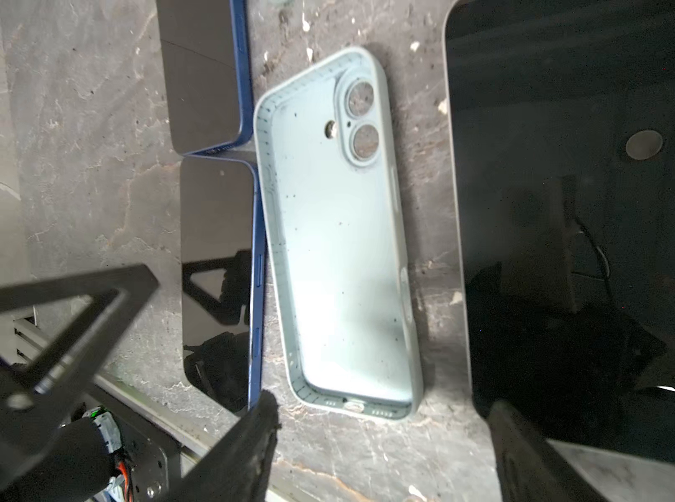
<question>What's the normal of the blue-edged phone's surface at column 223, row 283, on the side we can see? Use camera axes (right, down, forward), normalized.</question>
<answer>[-0.62, 0.08, -0.78]</answer>
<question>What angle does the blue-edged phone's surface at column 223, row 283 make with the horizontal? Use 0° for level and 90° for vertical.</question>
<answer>2°</answer>
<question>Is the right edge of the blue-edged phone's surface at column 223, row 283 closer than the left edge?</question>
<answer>yep</answer>
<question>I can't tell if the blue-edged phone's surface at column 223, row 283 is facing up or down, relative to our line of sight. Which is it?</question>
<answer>down</answer>
